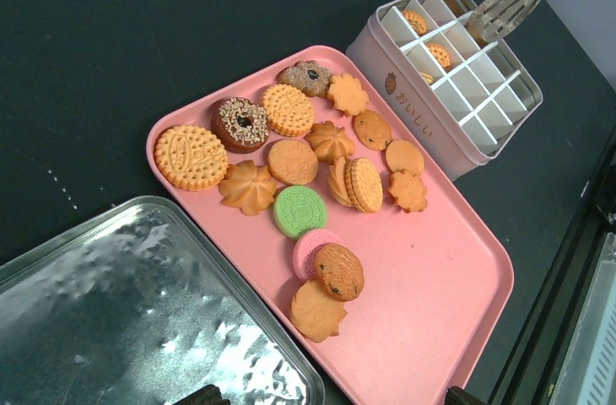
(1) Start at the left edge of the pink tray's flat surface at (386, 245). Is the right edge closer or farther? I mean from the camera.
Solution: farther
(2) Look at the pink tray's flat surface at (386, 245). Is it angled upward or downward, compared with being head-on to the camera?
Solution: up
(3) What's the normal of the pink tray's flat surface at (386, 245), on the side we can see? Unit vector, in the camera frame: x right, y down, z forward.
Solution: x=0.44, y=-0.30, z=-0.85
